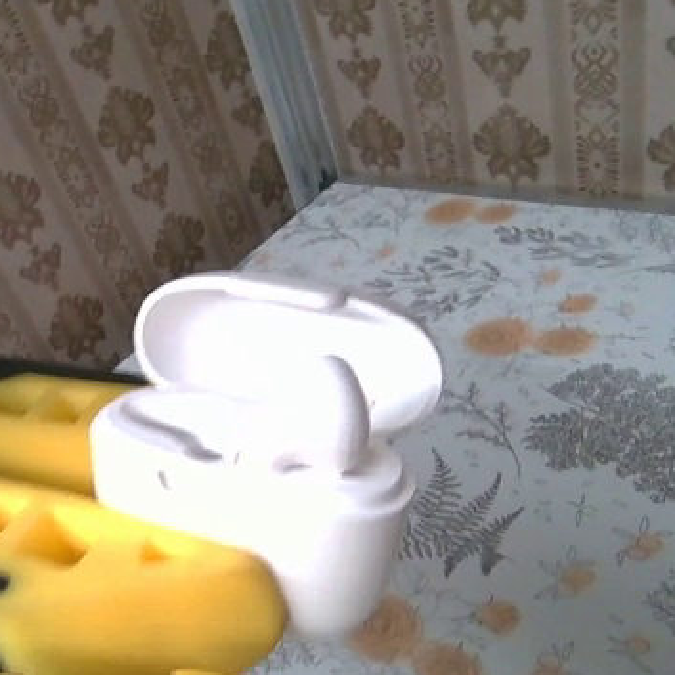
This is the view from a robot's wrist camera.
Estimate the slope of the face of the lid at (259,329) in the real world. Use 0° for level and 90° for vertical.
70 deg
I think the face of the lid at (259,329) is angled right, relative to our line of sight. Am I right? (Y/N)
N
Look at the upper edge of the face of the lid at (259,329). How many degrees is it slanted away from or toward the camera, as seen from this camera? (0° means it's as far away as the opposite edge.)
Toward by 20 deg
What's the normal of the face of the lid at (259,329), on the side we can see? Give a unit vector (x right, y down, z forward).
x=-0.24, y=0.33, z=-0.91
